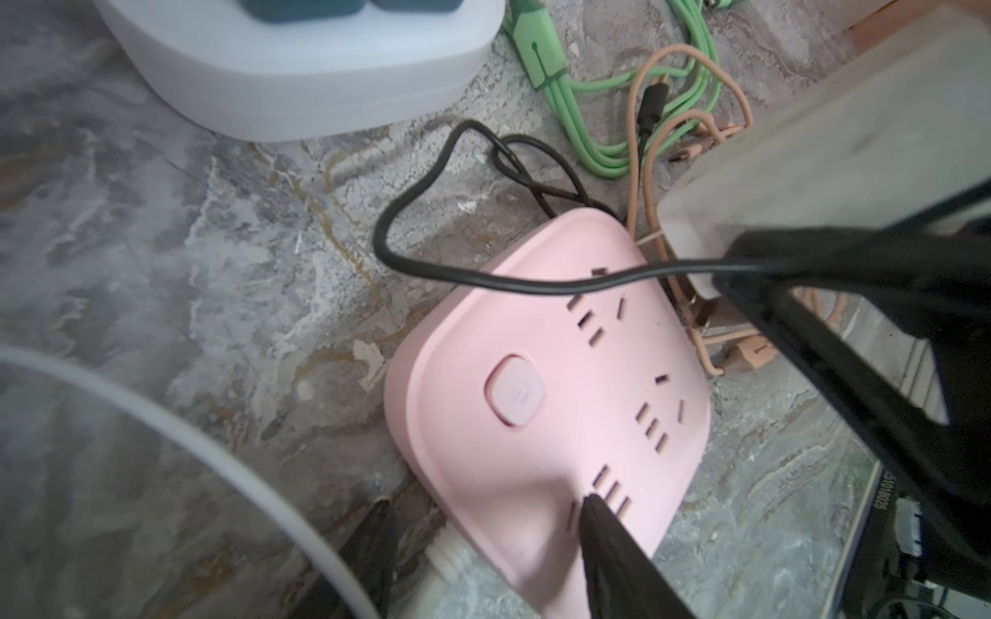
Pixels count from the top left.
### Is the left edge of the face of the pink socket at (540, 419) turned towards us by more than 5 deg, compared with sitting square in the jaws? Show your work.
Normal (right, down, forward): [0.45, -0.12, -0.88]
Line between the fingertips: [1.00, 0.00, 0.04]
Result: Yes

